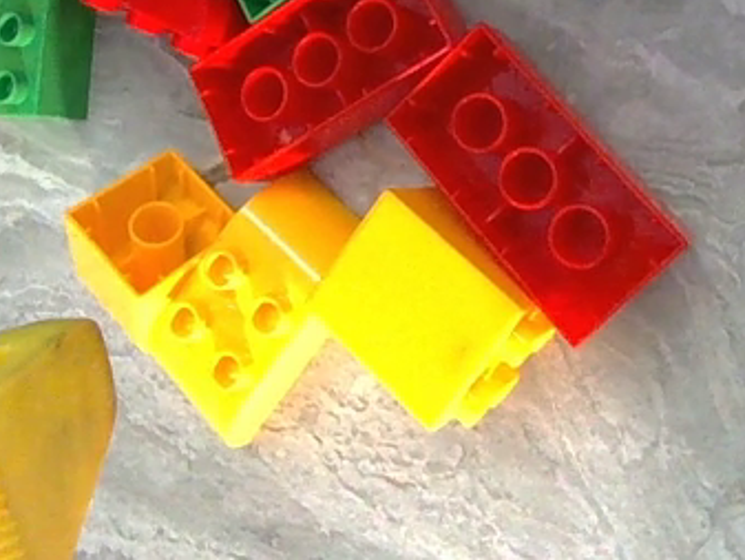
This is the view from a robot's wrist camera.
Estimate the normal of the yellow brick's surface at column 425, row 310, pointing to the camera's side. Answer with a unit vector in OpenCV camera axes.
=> [-0.43, 0.09, -0.90]
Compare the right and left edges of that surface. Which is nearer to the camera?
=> right
